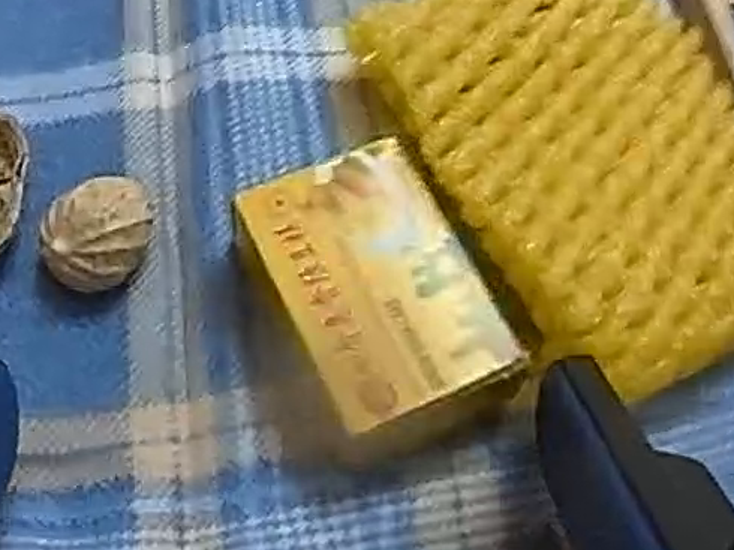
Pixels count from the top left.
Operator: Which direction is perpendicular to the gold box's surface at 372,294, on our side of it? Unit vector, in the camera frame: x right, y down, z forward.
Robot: [0.03, -0.43, -0.90]
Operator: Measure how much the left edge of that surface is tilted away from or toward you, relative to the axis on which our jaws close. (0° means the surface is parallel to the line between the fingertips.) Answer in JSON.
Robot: {"direction": "away", "degrees": 3}
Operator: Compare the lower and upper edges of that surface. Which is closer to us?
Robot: The lower edge.
